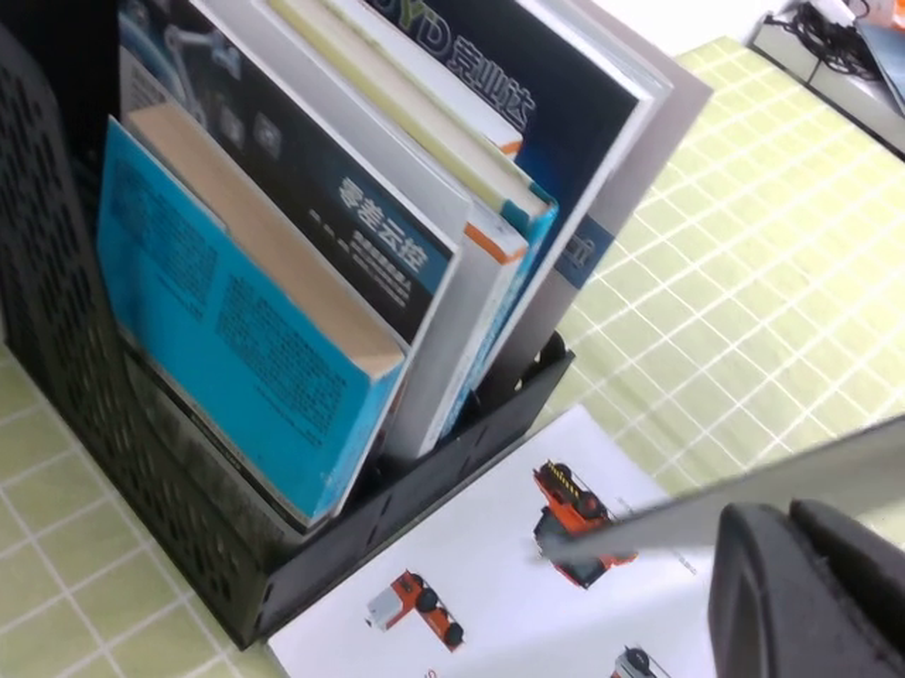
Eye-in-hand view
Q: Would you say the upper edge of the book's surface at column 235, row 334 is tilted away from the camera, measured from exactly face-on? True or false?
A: False.
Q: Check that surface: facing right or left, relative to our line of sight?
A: Left.
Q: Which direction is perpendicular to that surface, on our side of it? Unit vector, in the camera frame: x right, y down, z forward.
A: [-0.64, 0.36, -0.68]
